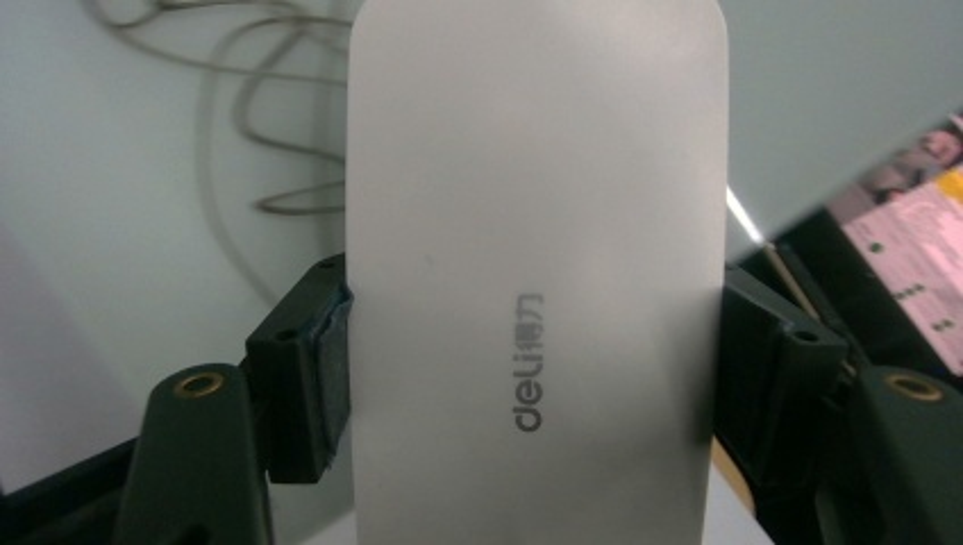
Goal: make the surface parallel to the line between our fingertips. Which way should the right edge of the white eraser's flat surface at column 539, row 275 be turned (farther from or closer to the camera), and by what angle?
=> Turn it 2 degrees farther from the camera.
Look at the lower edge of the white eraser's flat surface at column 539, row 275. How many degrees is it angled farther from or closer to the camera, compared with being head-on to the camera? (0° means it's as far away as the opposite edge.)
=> 6 degrees farther from the camera.
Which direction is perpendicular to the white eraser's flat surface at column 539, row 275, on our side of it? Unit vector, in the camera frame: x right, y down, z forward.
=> (-0.03, 0.10, -0.99)
